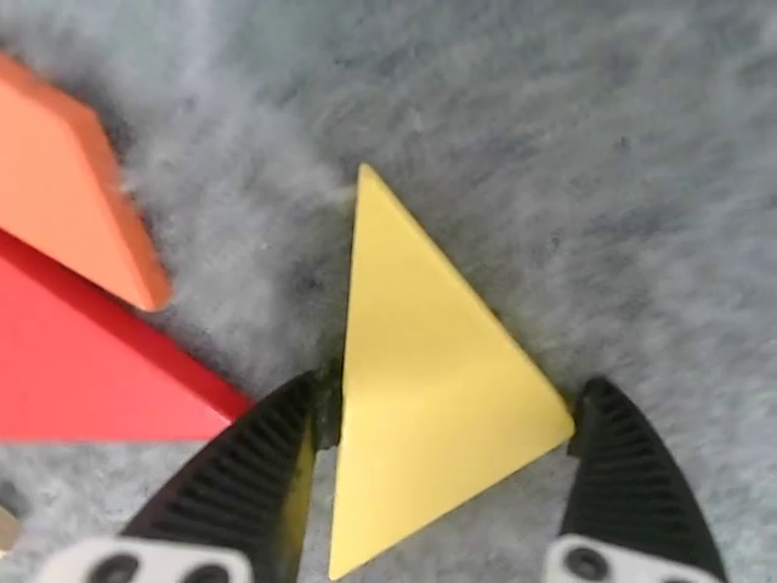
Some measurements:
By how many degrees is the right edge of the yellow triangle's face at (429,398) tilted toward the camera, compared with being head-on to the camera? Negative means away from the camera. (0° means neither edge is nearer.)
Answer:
0
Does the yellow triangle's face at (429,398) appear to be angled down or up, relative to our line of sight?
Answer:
Down
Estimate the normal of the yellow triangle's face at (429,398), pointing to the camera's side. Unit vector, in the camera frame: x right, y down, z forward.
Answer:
x=-0.06, y=0.45, z=-0.89
